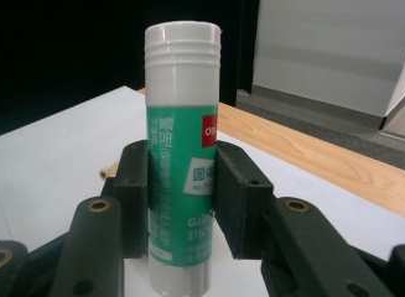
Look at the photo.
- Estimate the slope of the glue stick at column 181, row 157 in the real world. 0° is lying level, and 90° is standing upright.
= 64 degrees
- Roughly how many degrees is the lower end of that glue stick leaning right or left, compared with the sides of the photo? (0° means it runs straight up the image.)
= right by 1 degree
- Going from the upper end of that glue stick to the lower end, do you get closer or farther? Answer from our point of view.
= farther
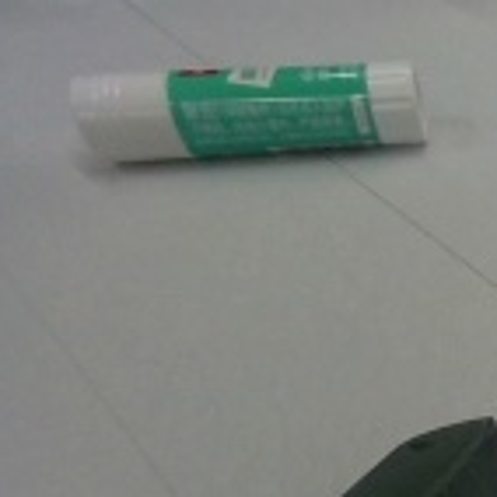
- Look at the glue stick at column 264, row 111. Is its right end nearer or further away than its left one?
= nearer
